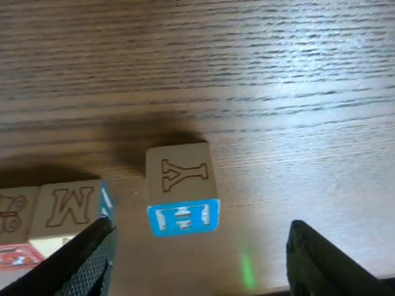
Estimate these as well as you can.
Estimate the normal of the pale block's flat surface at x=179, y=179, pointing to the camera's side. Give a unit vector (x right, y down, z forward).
(-0.04, -0.72, -0.69)
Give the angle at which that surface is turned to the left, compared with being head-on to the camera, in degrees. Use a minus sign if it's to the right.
6
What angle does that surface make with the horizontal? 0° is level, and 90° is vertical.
83 deg.
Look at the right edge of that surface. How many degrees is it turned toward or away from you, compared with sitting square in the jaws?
Toward me by 2 deg.
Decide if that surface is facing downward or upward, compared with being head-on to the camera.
Upward.
